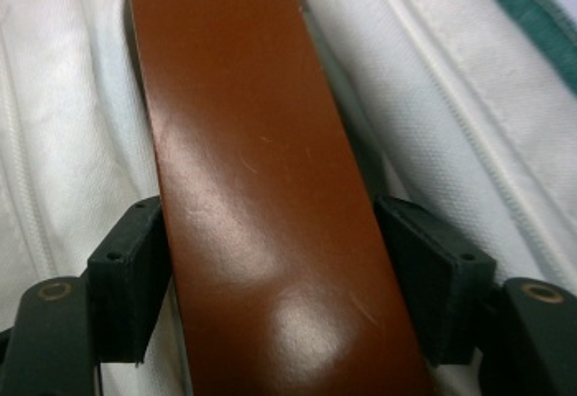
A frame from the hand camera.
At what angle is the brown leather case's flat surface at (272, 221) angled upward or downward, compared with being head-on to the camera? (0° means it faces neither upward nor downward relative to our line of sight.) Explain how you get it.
Normal (right, down, forward): x=0.17, y=-0.26, z=-0.95
Result: Upward by 12 degrees.
